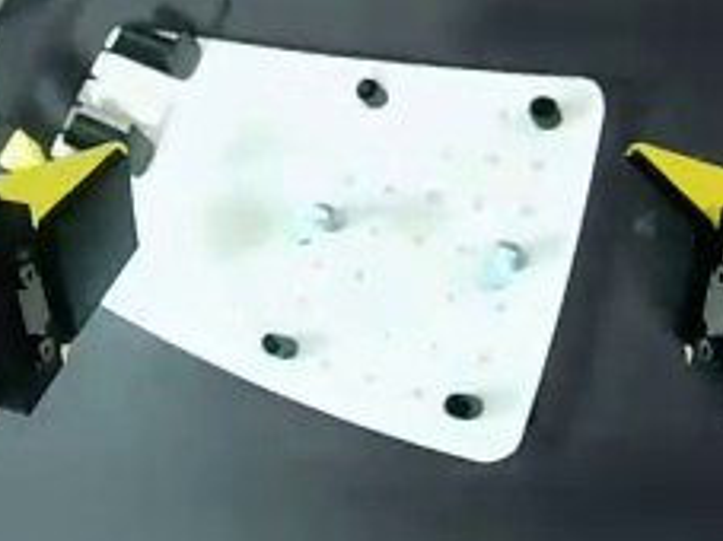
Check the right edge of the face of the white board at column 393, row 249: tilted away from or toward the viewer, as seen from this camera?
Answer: toward
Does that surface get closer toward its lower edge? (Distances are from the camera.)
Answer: yes
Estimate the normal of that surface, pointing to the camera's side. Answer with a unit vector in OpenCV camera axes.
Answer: [-0.41, -0.22, -0.89]
